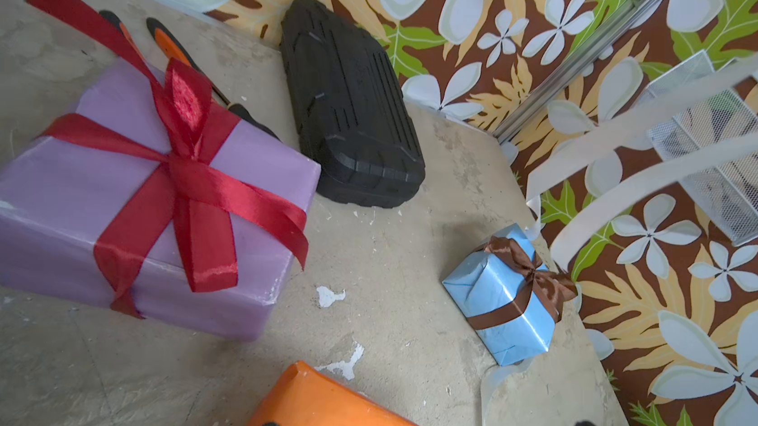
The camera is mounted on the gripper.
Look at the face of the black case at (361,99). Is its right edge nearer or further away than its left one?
further away
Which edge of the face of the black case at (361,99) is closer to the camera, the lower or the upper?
the lower edge
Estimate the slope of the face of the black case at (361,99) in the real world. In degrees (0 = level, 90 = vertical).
1°
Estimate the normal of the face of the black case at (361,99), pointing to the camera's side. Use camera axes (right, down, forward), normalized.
[0.50, -0.53, -0.69]
